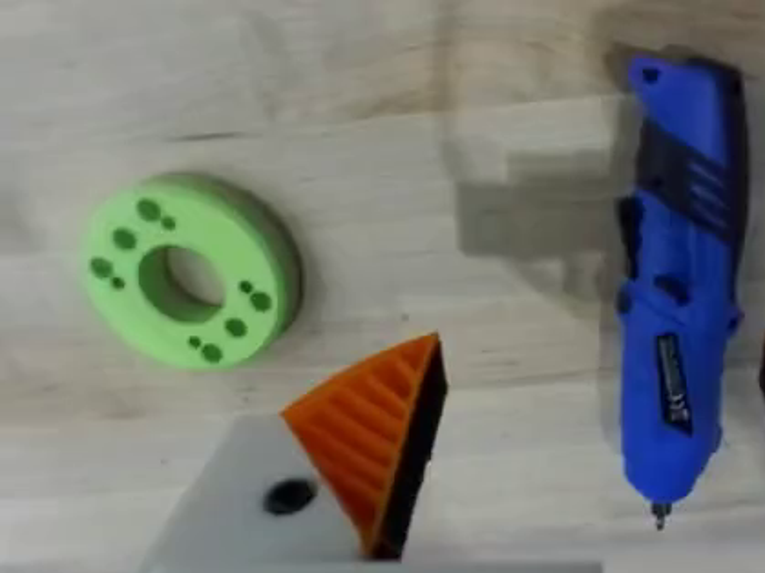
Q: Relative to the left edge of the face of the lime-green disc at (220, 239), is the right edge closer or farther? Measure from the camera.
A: Closer.
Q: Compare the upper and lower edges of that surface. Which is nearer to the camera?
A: The upper edge.
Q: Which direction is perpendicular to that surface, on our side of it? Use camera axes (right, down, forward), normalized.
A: x=-0.28, y=0.37, z=-0.88
